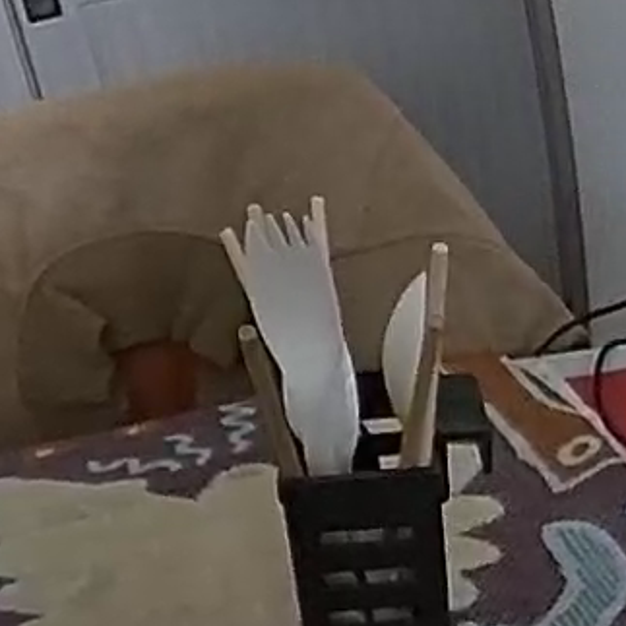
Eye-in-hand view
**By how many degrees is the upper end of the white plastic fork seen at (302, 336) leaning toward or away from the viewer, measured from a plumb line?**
away by 10°

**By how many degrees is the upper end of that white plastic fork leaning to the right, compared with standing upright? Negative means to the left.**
-6

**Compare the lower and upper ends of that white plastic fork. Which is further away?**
lower

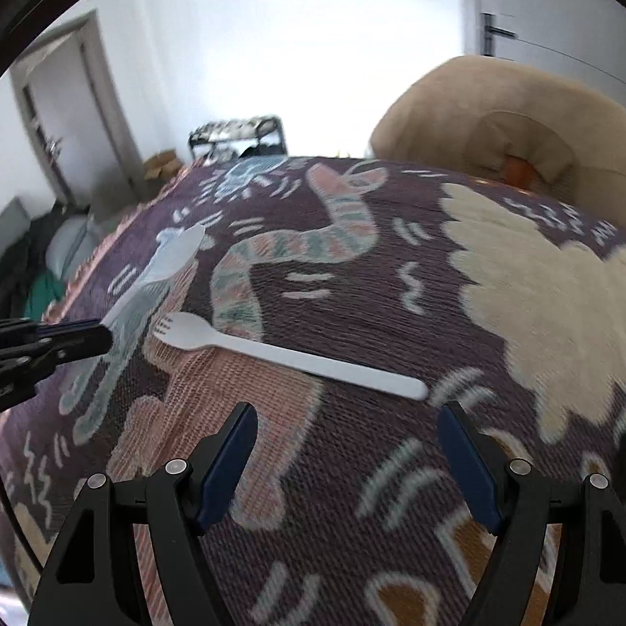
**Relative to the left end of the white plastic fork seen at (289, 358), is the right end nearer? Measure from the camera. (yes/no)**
yes

